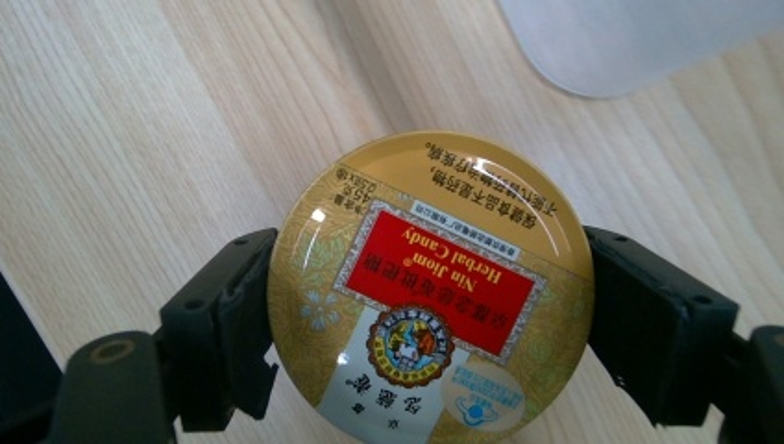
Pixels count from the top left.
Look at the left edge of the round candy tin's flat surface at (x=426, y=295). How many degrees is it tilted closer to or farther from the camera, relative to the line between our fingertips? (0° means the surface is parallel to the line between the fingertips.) 0°.
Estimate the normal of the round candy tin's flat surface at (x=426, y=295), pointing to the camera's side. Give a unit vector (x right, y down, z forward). x=0.01, y=0.05, z=-1.00
